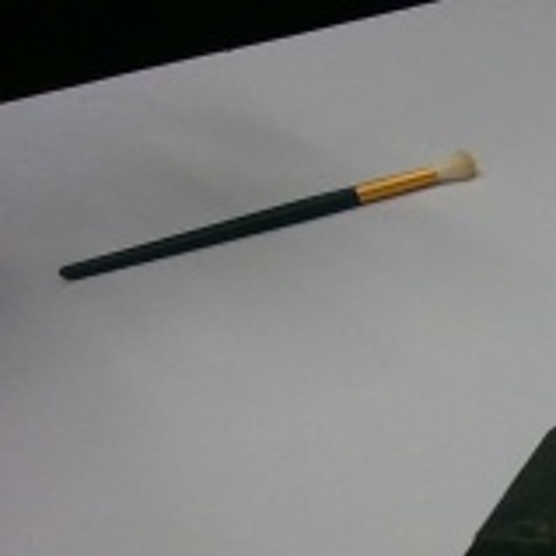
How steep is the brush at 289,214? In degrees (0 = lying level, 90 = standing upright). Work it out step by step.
Ends: right 476,163; left 60,276
Axis, left to right (right, down, forward): [0.93, -0.36, -0.03]
Up: [-0.32, -0.83, -0.45]
Result: 1 degree

